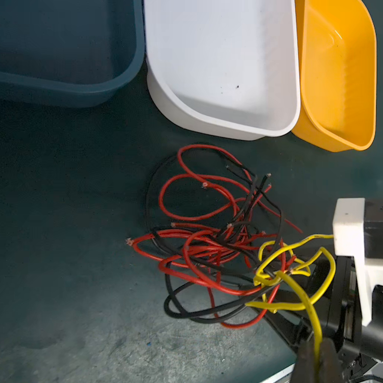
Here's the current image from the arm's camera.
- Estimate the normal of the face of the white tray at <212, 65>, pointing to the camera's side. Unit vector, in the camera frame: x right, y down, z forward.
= x=0.28, y=-0.13, z=-0.95
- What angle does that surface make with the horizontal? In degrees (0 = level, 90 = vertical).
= 0 deg.
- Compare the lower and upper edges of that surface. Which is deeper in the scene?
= Upper.
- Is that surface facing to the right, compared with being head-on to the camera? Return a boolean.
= True
